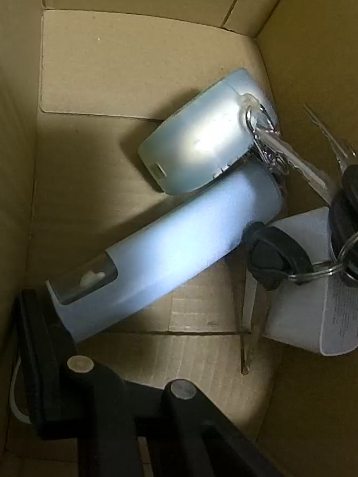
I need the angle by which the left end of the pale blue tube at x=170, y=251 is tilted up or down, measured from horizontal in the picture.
down by 34 degrees
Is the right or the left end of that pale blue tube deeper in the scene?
right
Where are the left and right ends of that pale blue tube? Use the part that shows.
x=60, y=318 and x=271, y=174
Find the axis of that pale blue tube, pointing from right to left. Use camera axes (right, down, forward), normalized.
(-0.79, 0.51, -0.33)
